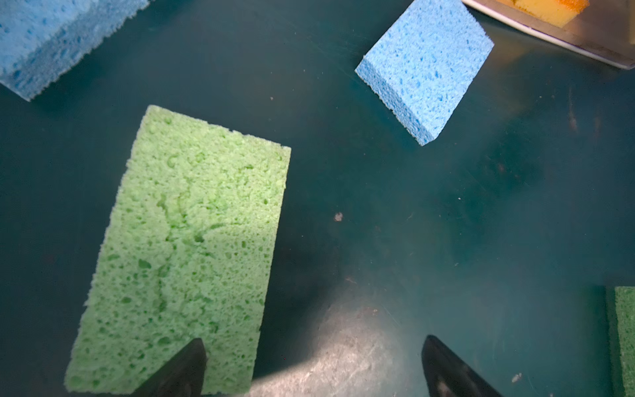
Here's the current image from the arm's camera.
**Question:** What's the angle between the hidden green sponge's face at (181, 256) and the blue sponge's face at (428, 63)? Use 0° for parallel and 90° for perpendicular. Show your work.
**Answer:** Normal (right, down, forward): (0.31, -0.20, -0.93)
Other normal: (0.31, -0.18, -0.93)
Result: 1°

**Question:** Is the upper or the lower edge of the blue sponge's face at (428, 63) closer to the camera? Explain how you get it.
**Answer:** Normal (right, down, forward): (0.31, -0.18, -0.93)
Result: the lower edge

